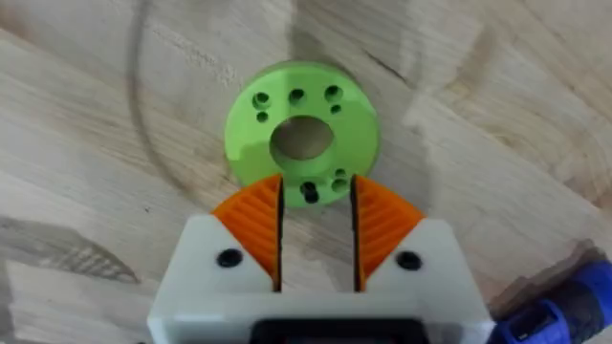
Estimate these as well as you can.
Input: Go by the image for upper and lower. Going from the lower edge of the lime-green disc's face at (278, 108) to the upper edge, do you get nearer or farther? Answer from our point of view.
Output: Nearer.
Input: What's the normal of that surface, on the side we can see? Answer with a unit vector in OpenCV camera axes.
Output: x=0.02, y=0.50, z=-0.87
